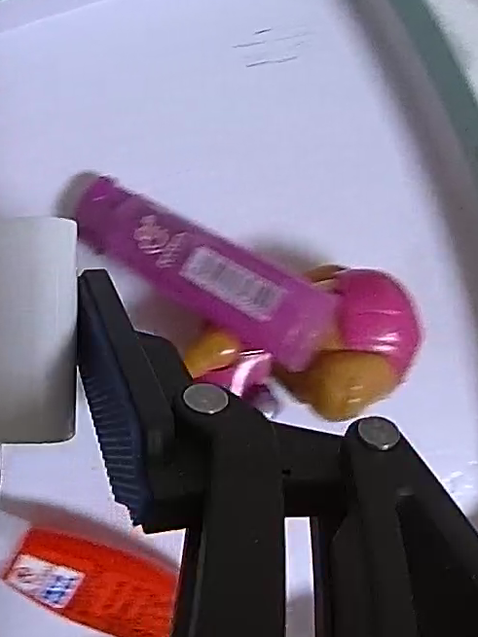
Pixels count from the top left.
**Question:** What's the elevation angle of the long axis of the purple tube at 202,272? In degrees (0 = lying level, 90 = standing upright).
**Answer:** 26 degrees

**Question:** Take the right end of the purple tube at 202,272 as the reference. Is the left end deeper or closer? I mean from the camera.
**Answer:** Deeper

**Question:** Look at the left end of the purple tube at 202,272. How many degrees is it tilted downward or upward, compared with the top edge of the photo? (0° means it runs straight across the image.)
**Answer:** Upward by 30 degrees

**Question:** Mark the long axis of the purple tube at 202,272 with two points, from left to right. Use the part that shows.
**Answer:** 78,200 and 325,343

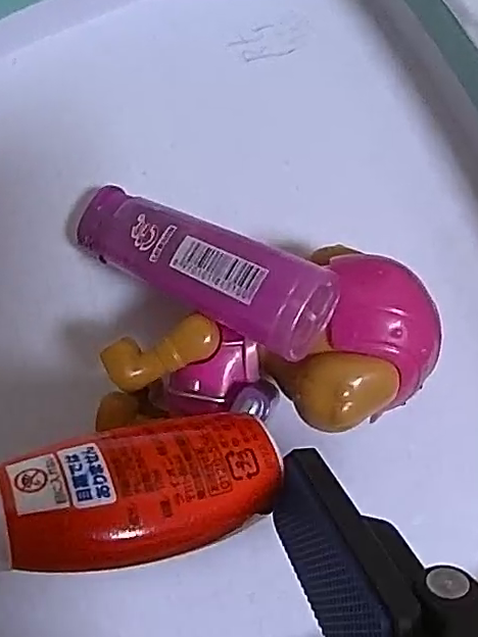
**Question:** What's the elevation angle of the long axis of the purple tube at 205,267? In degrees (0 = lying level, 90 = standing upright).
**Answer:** 22 degrees

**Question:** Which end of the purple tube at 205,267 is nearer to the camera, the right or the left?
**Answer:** The right end

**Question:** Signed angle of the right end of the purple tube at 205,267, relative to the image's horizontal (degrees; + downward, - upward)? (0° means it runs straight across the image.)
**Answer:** 26

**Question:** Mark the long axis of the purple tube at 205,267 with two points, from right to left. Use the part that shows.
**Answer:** 326,328 and 83,209

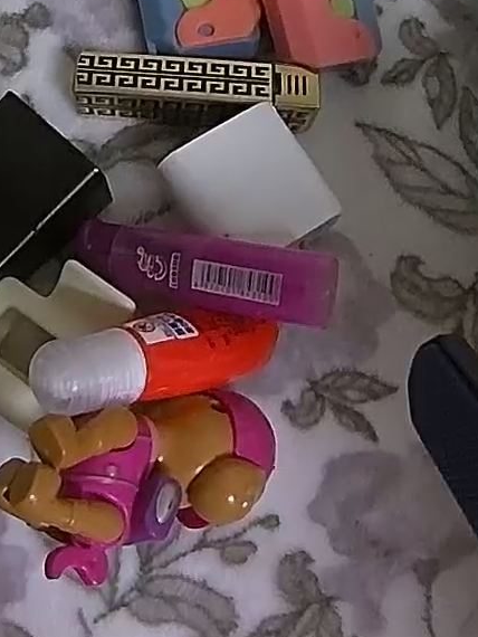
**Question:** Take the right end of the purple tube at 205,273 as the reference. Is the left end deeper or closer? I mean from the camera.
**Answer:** Deeper

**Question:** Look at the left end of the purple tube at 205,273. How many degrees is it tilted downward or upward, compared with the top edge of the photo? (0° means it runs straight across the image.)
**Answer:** Upward by 11 degrees

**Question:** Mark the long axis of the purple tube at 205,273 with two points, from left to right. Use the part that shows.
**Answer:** 74,247 and 335,296

